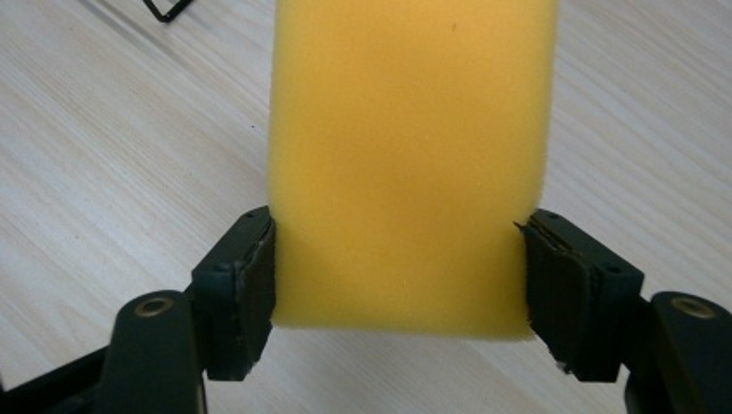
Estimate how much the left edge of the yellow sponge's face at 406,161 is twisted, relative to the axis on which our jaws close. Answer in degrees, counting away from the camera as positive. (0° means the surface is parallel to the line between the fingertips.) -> 2
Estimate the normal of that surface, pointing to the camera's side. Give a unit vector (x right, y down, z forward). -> x=-0.03, y=0.07, z=-1.00
